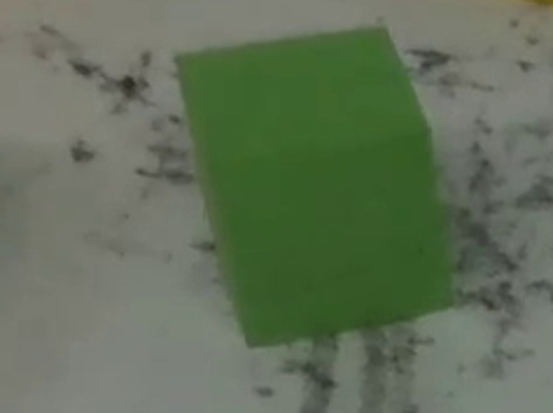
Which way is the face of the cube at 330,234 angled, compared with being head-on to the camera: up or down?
Down
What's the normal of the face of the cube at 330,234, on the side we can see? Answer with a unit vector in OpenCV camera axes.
x=0.09, y=0.44, z=-0.89
